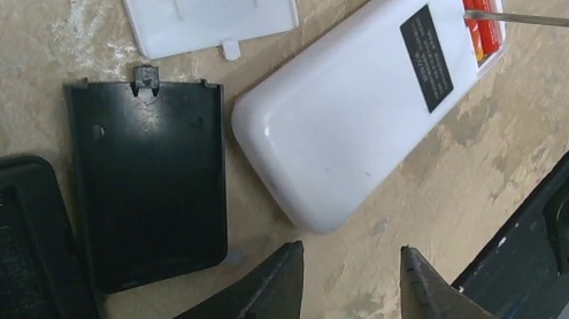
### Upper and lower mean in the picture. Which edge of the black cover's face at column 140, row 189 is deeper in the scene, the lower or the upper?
lower

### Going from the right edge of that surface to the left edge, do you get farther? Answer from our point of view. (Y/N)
N

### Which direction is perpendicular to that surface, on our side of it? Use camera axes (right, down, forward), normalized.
(0.53, 0.18, -0.83)

